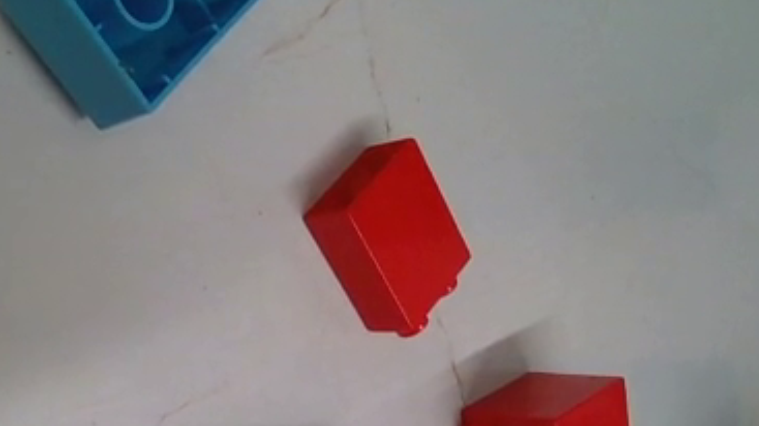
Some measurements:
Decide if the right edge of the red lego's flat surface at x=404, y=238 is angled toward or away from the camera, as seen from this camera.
away from the camera
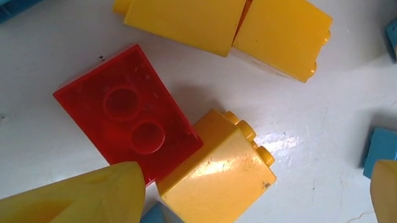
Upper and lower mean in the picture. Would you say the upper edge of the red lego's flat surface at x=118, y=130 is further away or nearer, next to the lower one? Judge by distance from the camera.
nearer
